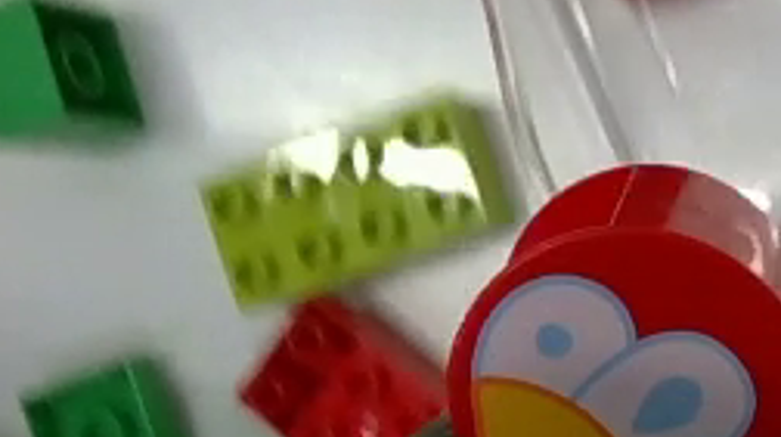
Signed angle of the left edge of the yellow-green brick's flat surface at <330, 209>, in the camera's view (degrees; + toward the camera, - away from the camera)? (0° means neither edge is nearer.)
-25
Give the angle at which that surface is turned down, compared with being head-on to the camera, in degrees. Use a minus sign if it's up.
1
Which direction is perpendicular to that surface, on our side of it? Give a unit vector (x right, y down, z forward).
x=-0.38, y=0.02, z=-0.93
